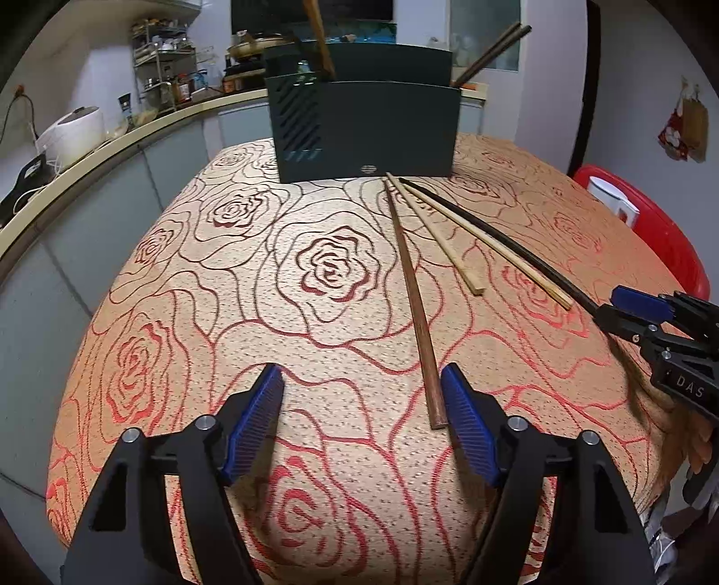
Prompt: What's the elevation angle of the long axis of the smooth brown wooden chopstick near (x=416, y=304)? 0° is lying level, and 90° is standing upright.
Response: 1°

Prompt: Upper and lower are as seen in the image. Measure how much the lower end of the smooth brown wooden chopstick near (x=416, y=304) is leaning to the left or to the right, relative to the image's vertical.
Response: Right by 12°

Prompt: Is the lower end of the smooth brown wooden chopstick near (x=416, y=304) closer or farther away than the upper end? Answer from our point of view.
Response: Closer

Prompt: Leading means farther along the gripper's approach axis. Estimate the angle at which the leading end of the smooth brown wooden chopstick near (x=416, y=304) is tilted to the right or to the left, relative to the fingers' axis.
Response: Left by 1°

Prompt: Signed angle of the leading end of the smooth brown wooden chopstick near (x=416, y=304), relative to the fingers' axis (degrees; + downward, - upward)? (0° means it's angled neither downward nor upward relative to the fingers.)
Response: -30

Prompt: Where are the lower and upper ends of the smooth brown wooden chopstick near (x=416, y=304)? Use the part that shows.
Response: (x=439, y=429) and (x=385, y=181)

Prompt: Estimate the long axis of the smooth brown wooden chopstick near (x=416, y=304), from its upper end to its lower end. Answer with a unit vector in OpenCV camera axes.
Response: x=0.02, y=0.70, z=-0.72

